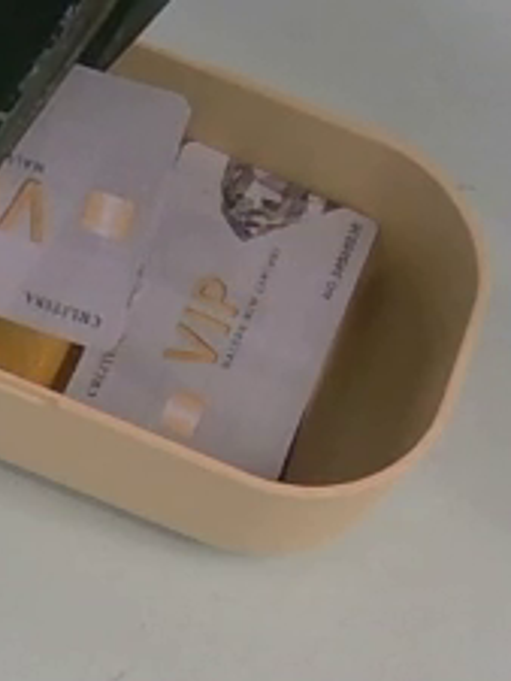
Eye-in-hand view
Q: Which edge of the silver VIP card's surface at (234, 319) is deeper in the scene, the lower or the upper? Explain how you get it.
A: Normal (right, down, forward): [0.24, -0.51, -0.83]
Result: Upper
